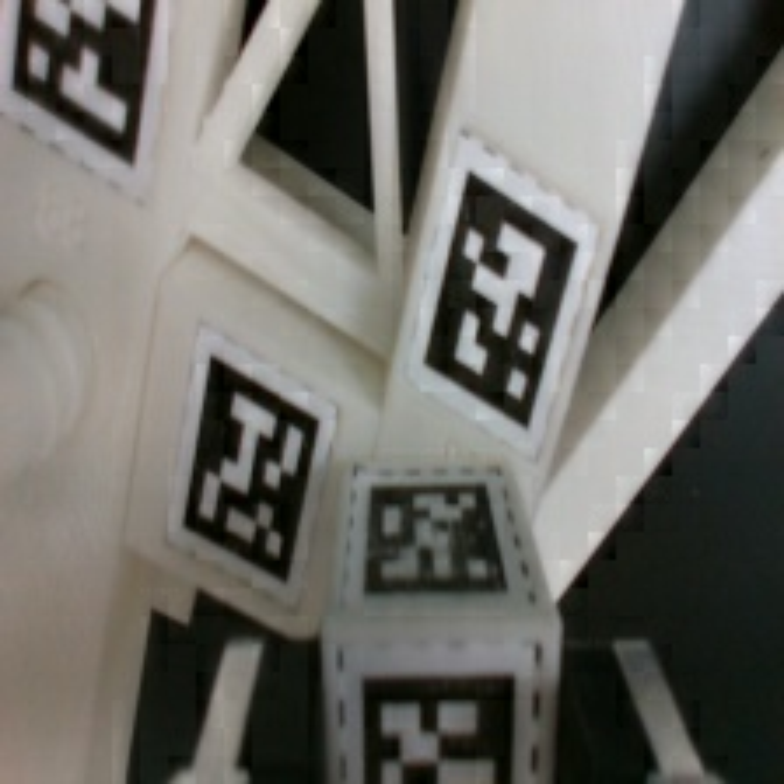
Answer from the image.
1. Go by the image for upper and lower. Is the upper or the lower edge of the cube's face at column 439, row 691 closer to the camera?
the upper edge
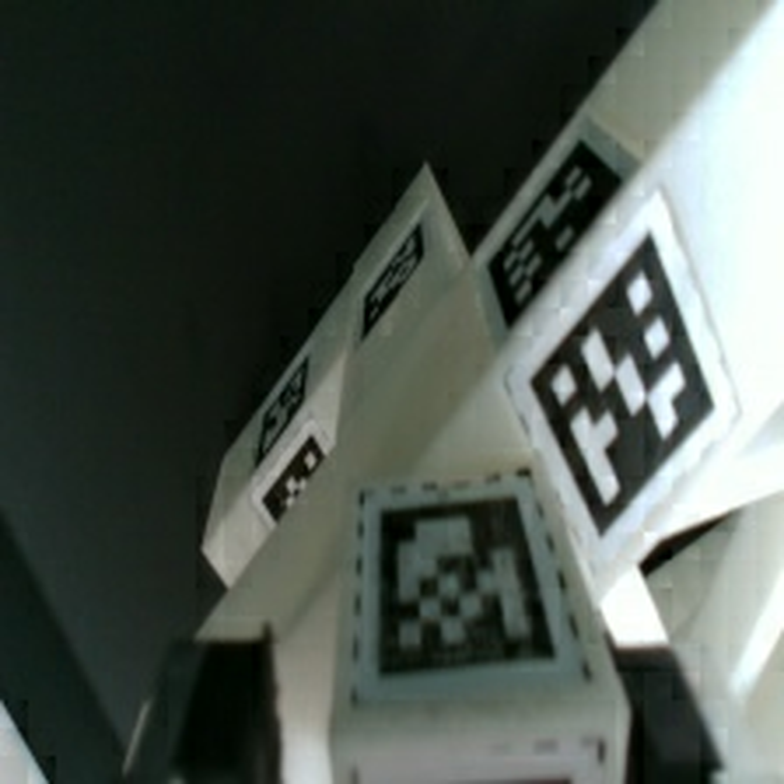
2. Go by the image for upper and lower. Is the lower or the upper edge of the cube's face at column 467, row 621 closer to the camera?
the lower edge
